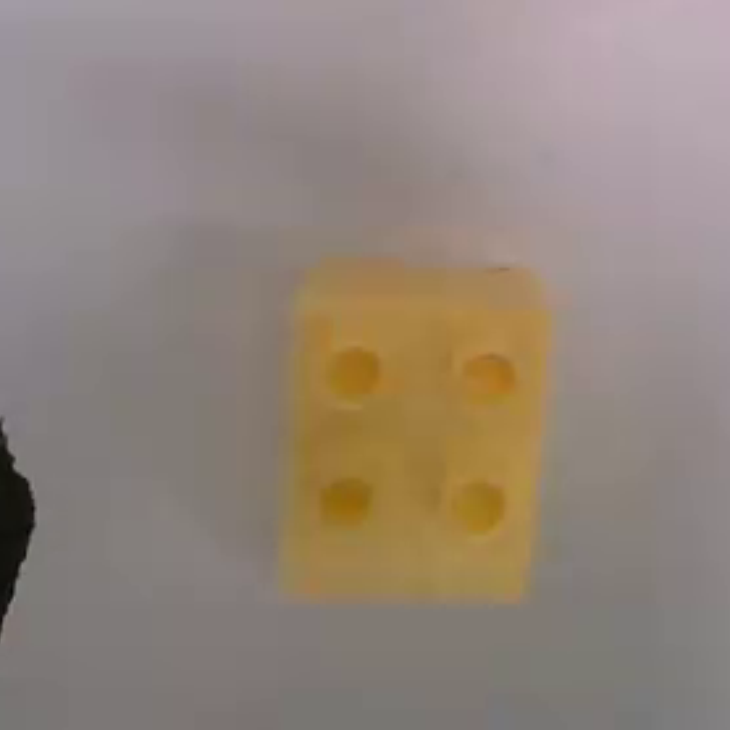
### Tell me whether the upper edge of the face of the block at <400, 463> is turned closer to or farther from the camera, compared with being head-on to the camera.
Closer.

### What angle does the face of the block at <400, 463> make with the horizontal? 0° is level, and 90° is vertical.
1°.

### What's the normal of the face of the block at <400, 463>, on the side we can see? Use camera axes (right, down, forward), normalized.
(-0.02, 0.37, -0.93)

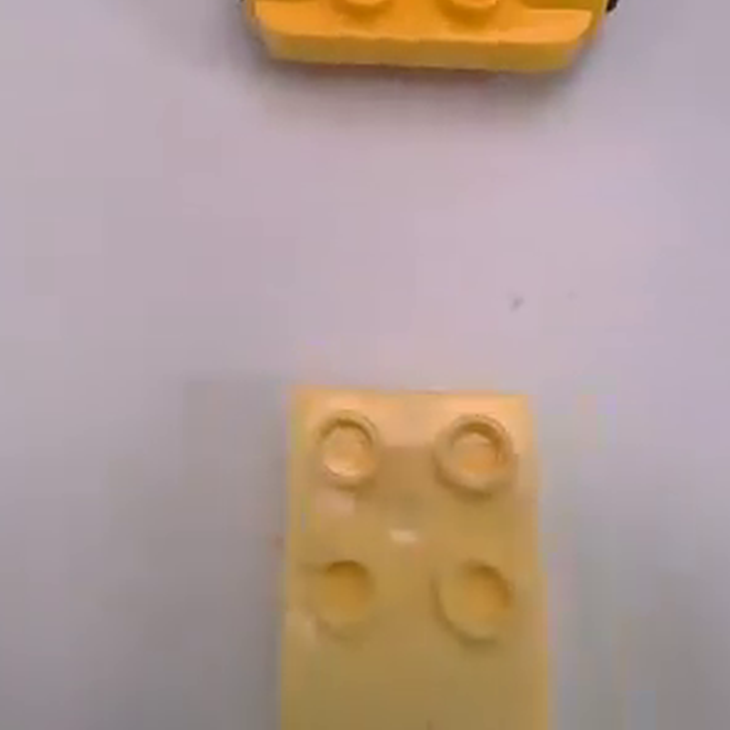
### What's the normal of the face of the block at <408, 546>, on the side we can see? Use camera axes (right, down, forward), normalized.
(-0.05, -0.12, -0.99)

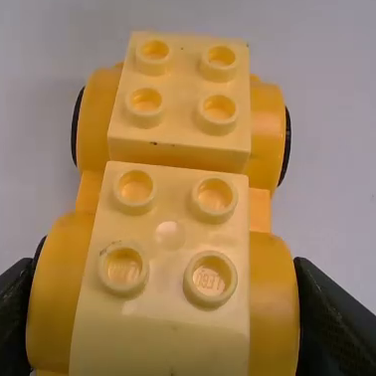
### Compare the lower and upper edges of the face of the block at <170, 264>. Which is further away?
Upper.

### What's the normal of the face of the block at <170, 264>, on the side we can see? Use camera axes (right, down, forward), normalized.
(0.10, -0.41, -0.91)

